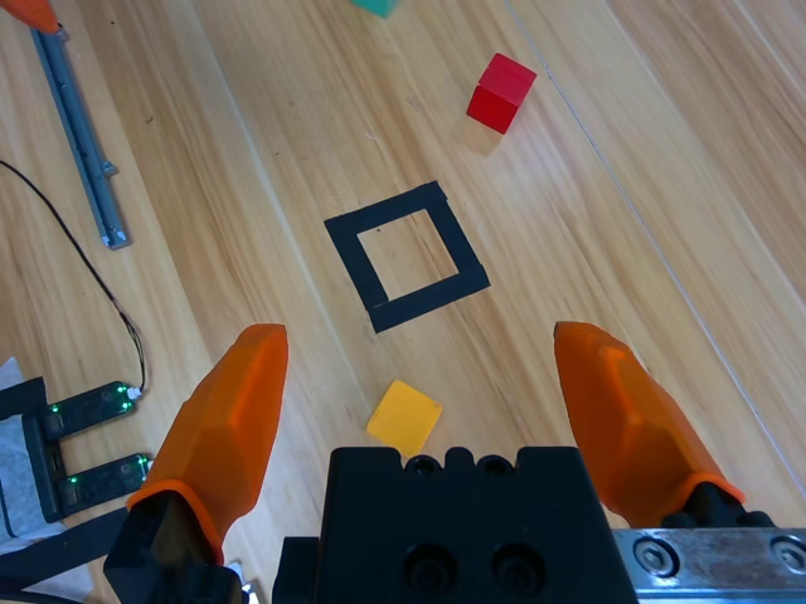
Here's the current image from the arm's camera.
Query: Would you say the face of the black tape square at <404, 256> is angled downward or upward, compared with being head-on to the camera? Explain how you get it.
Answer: Normal (right, down, forward): [0.12, -0.29, -0.95]
Result: Upward
